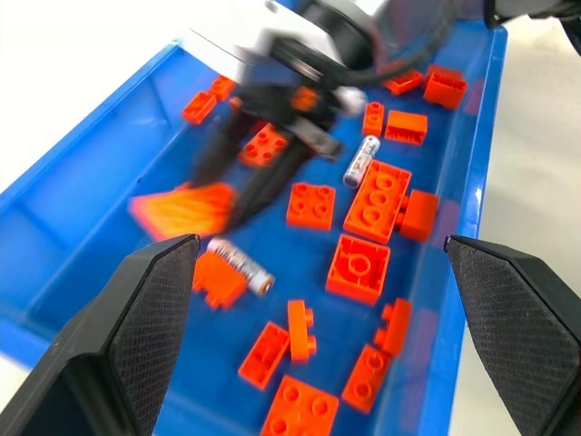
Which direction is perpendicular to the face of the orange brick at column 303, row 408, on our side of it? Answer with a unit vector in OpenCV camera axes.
(0.01, -0.63, -0.77)
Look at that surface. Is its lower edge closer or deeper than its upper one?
closer
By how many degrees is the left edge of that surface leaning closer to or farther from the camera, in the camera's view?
2° closer
